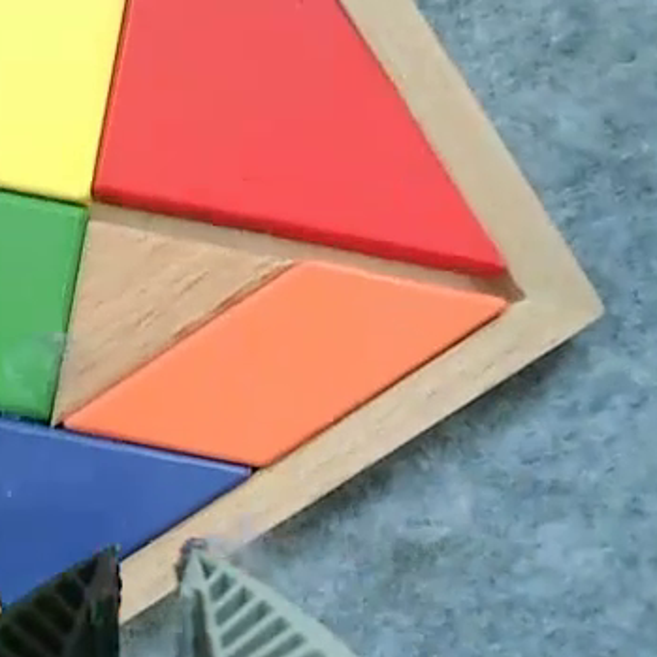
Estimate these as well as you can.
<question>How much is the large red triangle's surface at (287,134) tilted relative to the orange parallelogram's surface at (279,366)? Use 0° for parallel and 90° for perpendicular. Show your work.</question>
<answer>Normal (right, down, forward): x=0.20, y=-0.07, z=-0.98
Other normal: x=0.20, y=-0.03, z=-0.98
Result: 2 deg</answer>
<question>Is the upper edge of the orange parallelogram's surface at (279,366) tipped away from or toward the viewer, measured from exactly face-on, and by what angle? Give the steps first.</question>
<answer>Normal (right, down, forward): x=0.20, y=-0.03, z=-0.98
Result: 0 deg</answer>
